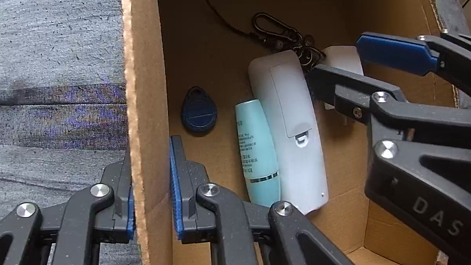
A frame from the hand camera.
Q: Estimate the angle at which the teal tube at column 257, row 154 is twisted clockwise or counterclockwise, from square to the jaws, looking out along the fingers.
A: 12 degrees counterclockwise
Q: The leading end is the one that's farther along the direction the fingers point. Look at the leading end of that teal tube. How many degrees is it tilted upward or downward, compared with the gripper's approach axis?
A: 58 degrees upward
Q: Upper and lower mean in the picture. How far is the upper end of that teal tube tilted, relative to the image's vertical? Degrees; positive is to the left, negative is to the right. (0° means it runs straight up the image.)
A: 11
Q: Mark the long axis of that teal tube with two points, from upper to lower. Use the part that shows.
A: column 246, row 101 and column 266, row 207
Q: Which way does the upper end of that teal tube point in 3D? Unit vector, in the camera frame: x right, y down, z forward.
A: [-0.22, -0.97, 0.00]
